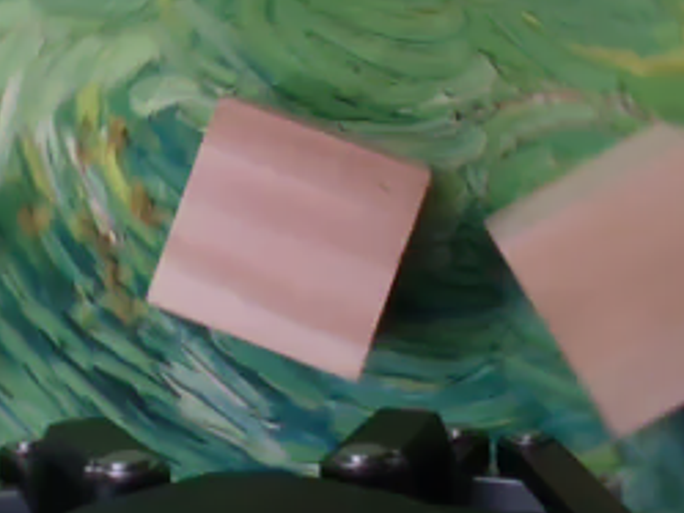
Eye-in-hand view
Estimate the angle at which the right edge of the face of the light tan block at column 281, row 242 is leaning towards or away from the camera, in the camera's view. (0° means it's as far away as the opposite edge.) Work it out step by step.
Normal (right, down, forward): (-0.12, 0.13, -0.98)
Result: Towards the camera by 10°.

